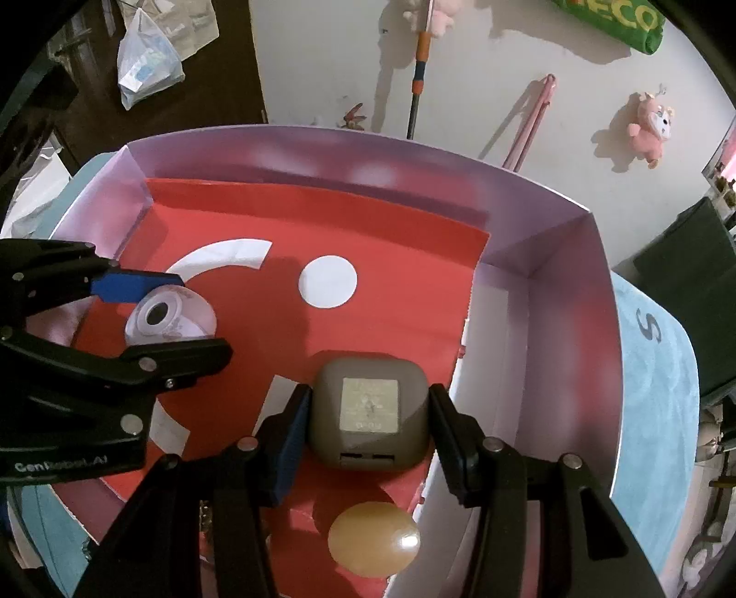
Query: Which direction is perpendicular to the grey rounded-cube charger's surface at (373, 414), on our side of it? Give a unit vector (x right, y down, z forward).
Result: [-0.02, -0.56, -0.83]
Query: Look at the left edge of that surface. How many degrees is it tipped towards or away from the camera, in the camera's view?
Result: 0 degrees
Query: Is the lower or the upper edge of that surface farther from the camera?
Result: upper
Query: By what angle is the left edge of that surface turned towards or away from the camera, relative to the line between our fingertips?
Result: 1 degree away
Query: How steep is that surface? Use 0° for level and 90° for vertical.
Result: 9 degrees
